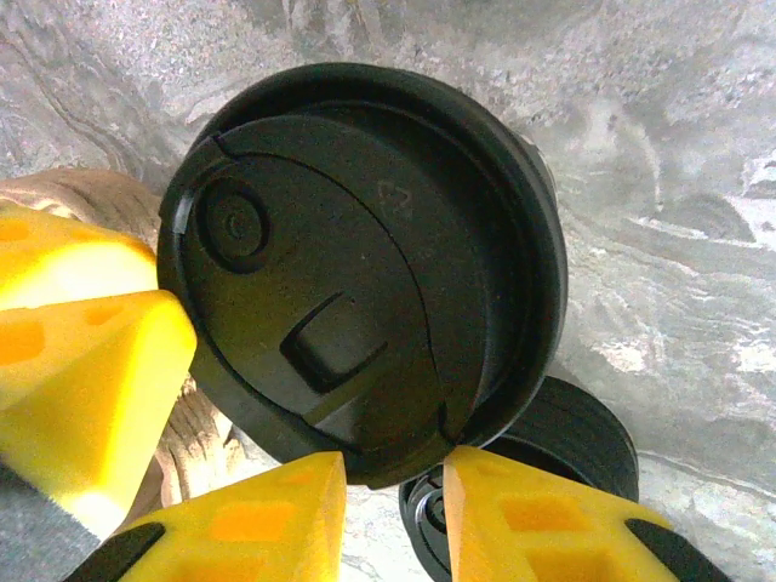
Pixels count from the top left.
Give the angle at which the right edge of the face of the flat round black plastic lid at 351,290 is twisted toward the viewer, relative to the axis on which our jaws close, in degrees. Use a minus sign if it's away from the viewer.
25
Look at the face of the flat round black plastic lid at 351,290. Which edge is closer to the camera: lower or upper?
upper
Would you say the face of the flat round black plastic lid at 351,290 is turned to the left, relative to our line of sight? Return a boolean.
true
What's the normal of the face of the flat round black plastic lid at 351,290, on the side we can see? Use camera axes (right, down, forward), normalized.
[-0.43, 0.31, -0.85]
